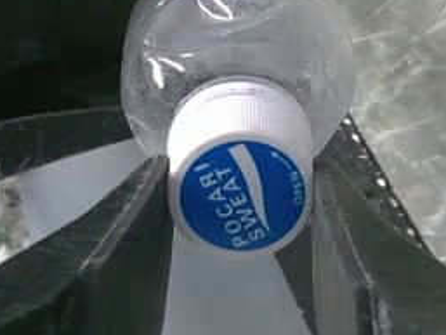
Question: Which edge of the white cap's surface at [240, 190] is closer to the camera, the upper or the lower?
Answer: The upper edge.

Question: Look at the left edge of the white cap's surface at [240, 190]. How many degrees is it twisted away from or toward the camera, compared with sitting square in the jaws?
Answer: 5° toward the camera.

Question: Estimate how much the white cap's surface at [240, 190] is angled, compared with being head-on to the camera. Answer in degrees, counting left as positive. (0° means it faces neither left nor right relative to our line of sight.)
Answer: -2

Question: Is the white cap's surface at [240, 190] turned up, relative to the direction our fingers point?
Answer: Yep.

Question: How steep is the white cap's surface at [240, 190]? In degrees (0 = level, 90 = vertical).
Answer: 56°.

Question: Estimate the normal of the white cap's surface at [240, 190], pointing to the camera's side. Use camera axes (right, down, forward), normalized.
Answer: [0.01, 0.37, -0.93]

